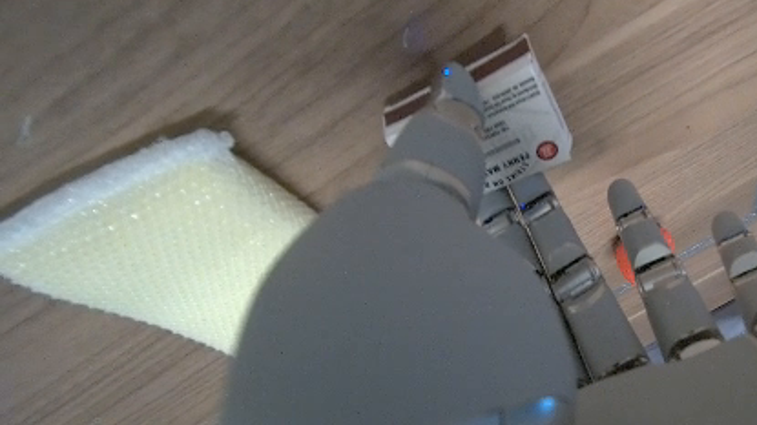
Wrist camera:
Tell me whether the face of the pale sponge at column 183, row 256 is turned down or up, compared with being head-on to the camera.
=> down
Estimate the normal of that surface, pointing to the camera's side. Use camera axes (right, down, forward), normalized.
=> (0.15, 0.70, -0.69)
